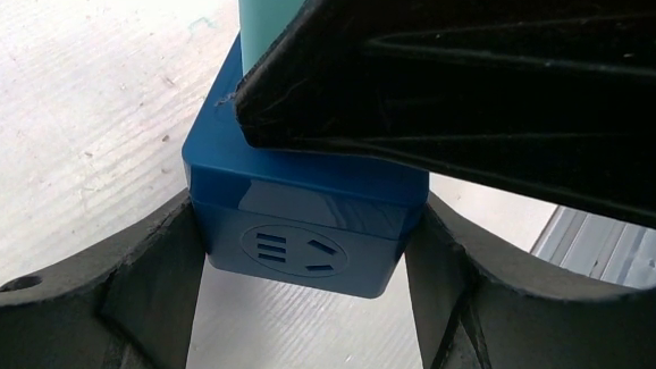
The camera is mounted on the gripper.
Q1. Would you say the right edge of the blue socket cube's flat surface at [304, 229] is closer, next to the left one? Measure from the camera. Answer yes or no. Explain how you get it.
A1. Normal (right, down, forward): (-0.15, 0.80, -0.57)
Result: yes

